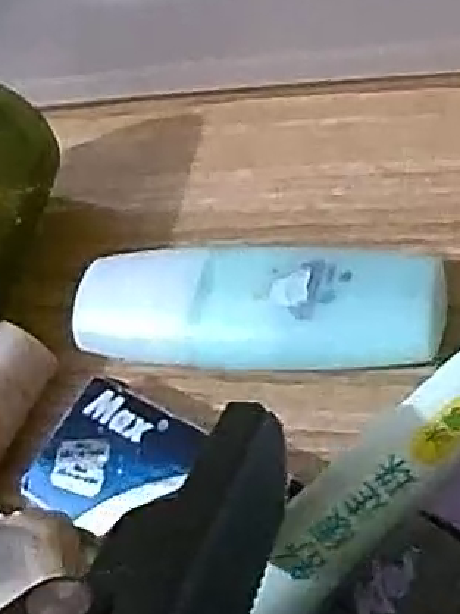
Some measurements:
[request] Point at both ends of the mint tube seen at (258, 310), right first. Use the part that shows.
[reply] (447, 306) and (69, 312)
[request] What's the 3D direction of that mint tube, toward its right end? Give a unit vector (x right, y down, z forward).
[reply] (0.90, -0.02, -0.44)
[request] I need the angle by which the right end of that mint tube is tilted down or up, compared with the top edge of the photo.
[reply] 1° up.
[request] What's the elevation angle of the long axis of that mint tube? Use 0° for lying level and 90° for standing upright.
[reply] 0°.
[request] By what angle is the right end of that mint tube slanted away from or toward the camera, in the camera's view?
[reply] 25° toward.
